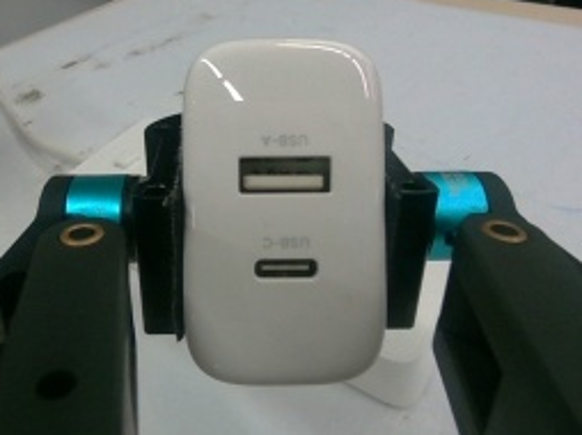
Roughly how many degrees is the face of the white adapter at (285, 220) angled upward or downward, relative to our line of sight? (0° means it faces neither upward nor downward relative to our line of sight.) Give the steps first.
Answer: Normal (right, down, forward): x=0.08, y=0.07, z=-0.99
Result: Down by 4 deg
